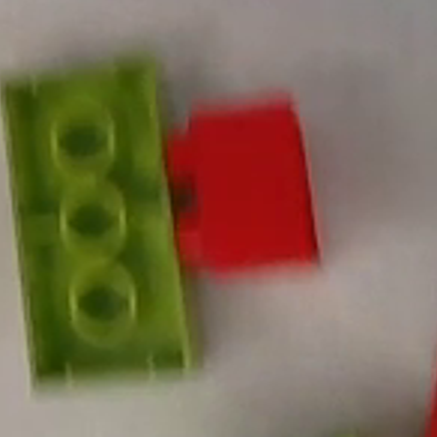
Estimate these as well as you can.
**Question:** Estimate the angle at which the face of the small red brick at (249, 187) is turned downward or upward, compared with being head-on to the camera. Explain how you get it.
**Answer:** Normal (right, down, forward): [-0.21, -0.06, -0.98]
Result: 5° upward

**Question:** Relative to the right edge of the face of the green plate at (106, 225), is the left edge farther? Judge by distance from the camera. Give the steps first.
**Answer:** Normal (right, down, forward): [-0.18, -0.05, -0.98]
Result: yes

